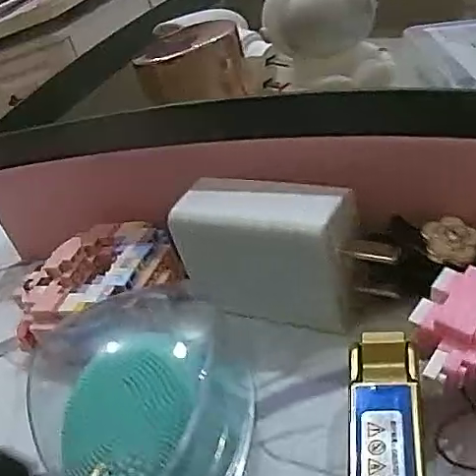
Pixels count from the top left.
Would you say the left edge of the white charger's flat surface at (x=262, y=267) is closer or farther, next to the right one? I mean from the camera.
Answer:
Farther
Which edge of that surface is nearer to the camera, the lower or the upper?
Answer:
Upper
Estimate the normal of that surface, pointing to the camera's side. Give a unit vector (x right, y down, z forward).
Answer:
[-0.49, 0.56, -0.67]
